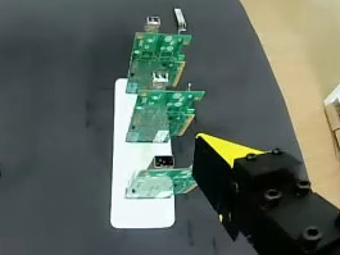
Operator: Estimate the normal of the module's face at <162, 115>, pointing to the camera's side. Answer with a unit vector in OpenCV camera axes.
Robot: [0.09, 0.90, -0.43]
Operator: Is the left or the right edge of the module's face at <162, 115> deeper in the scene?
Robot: right
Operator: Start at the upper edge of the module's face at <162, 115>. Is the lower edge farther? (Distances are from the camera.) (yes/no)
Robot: yes
